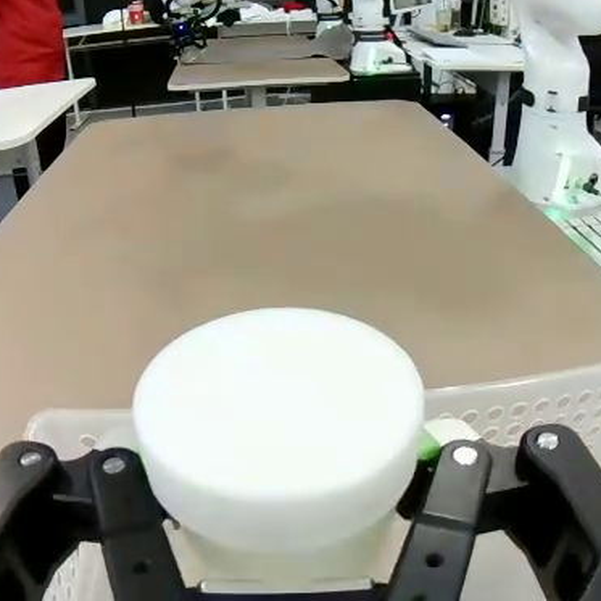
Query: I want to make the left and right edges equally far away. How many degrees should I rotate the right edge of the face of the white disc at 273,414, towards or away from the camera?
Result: Turn it 4° away from the camera.
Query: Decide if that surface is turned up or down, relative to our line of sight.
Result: Up.
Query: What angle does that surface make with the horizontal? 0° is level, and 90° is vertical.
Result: 2°.
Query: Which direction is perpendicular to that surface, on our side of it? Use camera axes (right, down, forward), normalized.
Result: [-0.03, -0.83, -0.56]
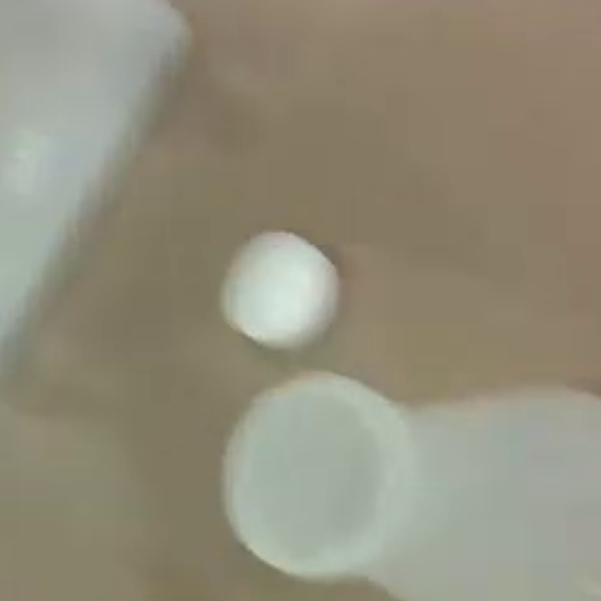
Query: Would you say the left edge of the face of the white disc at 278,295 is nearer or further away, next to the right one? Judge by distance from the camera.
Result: Further away.
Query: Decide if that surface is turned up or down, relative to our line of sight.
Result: Up.
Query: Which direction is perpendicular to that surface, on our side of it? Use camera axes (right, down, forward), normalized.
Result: [-0.54, -0.27, -0.80]
